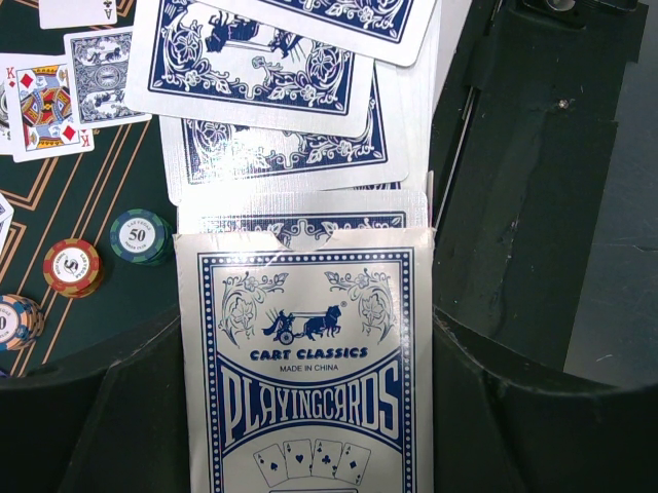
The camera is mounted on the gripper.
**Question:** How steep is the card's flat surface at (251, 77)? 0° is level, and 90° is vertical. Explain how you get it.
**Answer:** Normal (right, down, forward): (0.04, -0.07, -1.00)
Up: (0.09, -0.15, -0.99)
Result: 5 deg.

